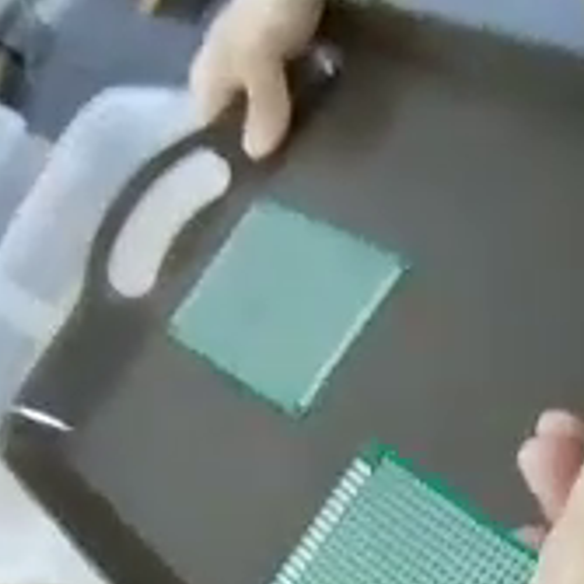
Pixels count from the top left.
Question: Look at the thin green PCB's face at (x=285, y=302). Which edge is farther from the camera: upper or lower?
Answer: upper

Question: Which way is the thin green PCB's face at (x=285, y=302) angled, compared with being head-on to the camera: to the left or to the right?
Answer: left

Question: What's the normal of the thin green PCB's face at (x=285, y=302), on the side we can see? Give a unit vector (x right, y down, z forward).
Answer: x=-0.59, y=-0.48, z=-0.65

